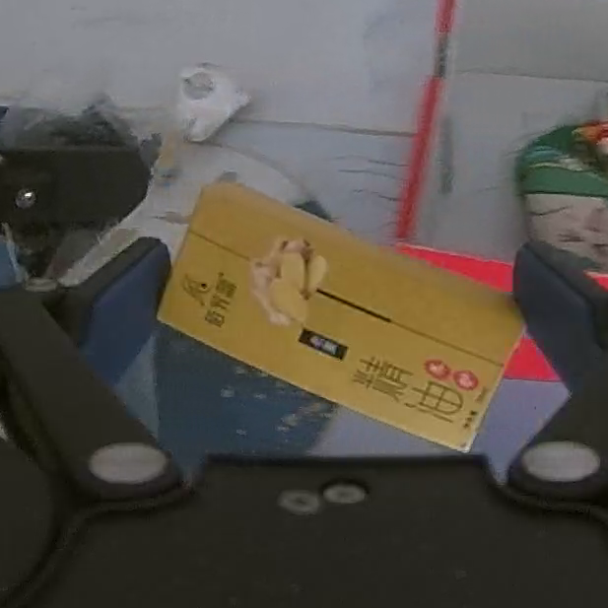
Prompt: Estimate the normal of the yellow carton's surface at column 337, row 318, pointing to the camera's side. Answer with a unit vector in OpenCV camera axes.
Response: (-0.14, 0.11, -0.98)

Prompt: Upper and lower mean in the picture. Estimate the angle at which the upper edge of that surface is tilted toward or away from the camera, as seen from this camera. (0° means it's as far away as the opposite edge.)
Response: 8° toward.

